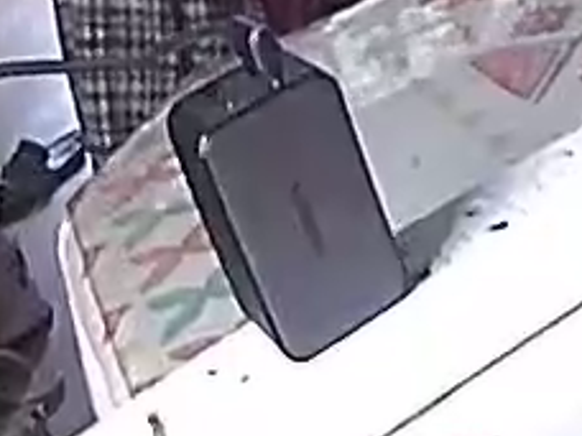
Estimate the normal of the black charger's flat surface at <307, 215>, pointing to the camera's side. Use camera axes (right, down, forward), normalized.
[0.34, 0.19, -0.92]
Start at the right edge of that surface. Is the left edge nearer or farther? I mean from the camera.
Nearer
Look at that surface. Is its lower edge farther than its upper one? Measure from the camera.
Yes
